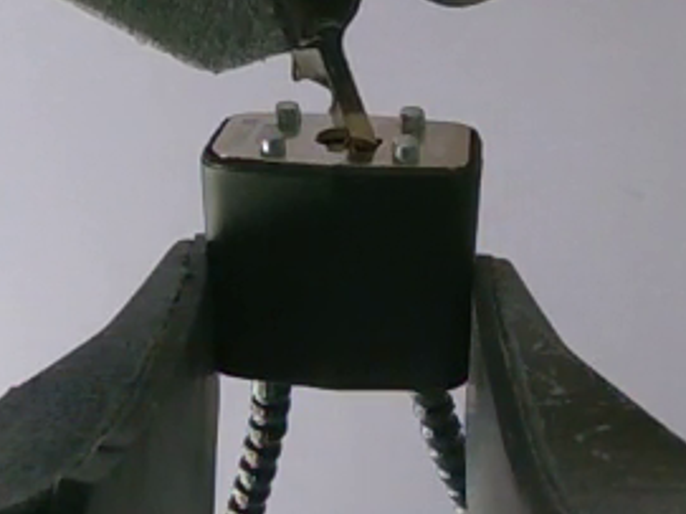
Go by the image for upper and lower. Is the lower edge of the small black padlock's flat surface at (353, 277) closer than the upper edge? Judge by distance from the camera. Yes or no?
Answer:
no
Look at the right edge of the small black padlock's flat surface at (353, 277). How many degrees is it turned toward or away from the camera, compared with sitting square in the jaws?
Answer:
toward by 2°
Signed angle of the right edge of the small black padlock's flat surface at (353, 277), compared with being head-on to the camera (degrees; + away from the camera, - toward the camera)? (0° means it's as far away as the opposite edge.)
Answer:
-6
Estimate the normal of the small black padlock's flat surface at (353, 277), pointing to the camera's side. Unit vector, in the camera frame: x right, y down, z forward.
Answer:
x=-0.10, y=0.43, z=-0.90
